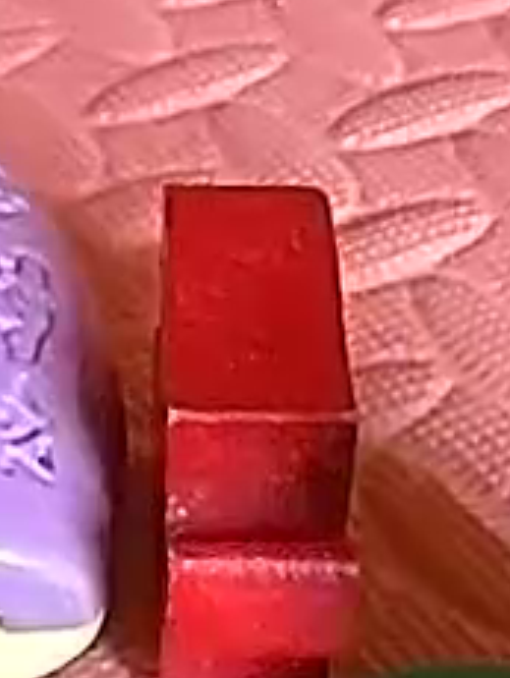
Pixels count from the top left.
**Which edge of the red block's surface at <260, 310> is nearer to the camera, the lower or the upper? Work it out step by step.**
Normal (right, down, forward): x=0.02, y=-0.75, z=-0.66
Result: the lower edge

